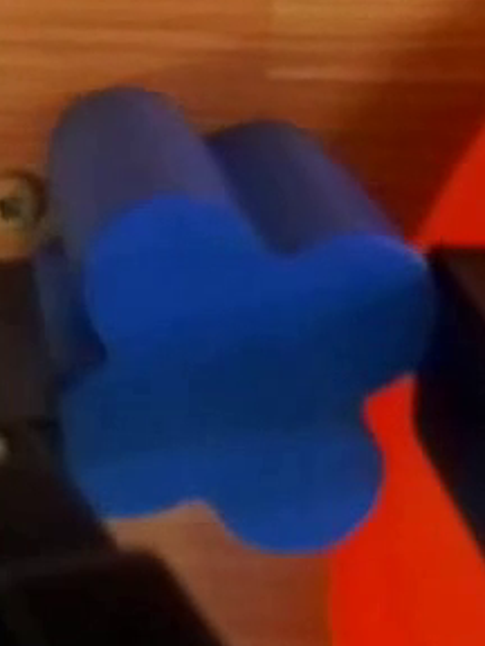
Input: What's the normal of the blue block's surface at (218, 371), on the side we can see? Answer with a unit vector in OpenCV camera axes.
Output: [0.19, 0.36, -0.91]
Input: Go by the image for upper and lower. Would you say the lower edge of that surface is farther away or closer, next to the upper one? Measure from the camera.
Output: farther away
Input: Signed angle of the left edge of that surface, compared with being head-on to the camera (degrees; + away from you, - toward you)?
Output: -11
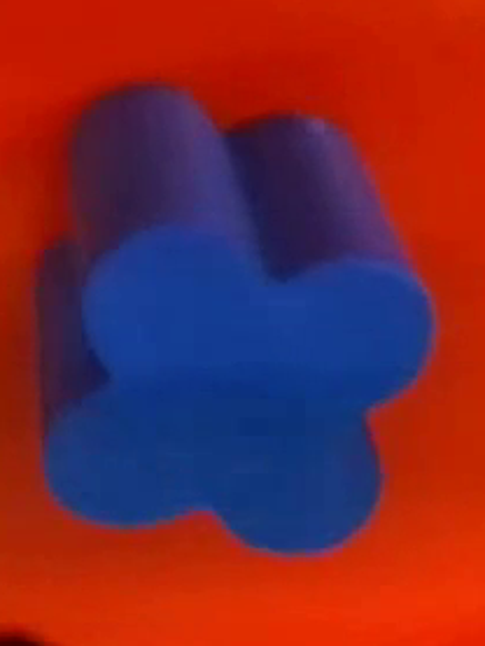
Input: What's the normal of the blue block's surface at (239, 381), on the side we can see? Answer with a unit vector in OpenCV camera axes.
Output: [0.15, 0.50, -0.85]
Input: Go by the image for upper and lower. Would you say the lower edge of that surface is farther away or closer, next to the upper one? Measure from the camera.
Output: farther away
